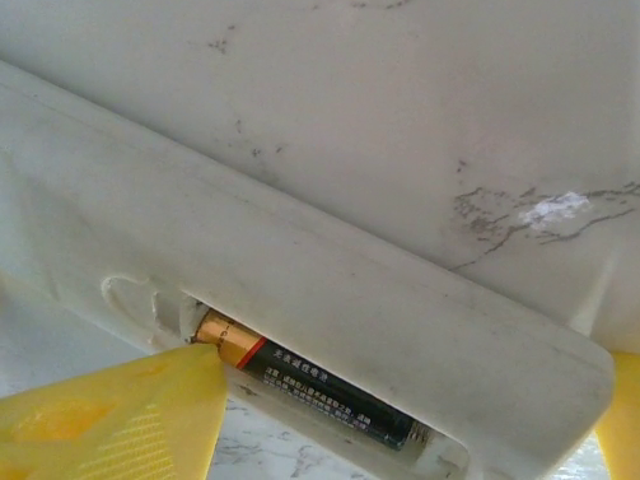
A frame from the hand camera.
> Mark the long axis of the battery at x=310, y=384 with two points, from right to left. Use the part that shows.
x=423, y=444 and x=199, y=324
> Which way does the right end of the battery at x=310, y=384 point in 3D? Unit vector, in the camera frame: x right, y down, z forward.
x=0.87, y=0.44, z=-0.21
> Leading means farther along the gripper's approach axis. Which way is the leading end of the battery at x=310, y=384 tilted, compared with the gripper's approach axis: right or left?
left
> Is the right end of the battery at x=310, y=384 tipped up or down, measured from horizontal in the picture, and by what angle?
28° down
